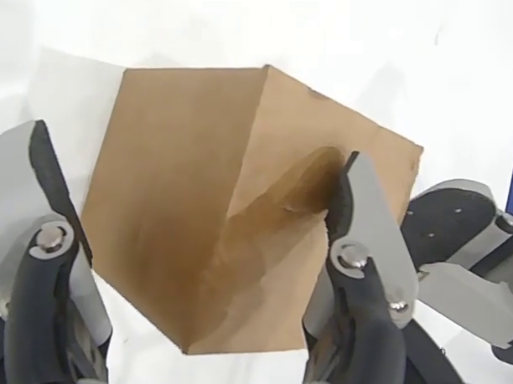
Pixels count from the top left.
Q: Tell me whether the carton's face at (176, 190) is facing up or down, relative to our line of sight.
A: up
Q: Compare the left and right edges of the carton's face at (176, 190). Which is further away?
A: left
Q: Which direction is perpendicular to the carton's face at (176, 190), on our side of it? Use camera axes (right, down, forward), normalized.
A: x=-0.63, y=-0.20, z=-0.75
